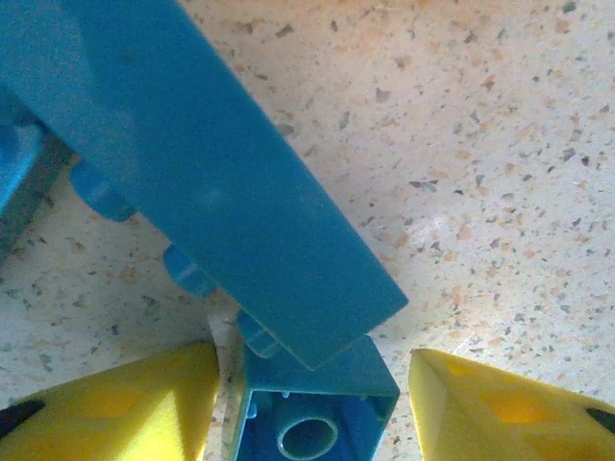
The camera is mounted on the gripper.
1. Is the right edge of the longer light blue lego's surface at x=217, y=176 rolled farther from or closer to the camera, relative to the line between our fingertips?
Farther from the camera.
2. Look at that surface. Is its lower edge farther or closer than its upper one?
Farther.
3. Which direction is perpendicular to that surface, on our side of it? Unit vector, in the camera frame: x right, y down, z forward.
[0.15, 0.39, -0.91]
